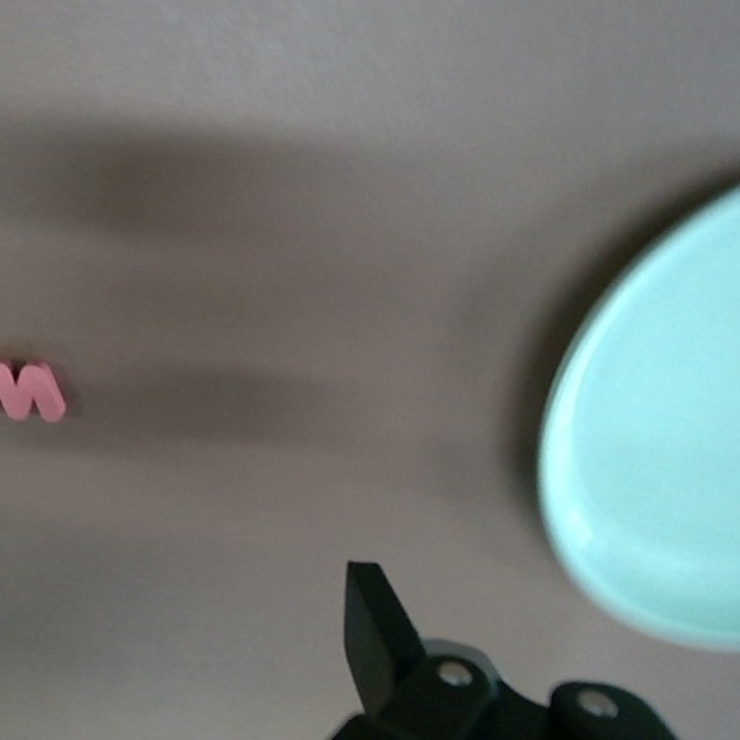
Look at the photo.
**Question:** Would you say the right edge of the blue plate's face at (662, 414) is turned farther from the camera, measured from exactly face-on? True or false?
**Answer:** True.

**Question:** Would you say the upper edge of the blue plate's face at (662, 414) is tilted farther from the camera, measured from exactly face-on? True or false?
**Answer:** False.

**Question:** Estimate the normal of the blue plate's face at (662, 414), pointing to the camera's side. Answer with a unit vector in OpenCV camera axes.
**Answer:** x=0.23, y=0.37, z=-0.90

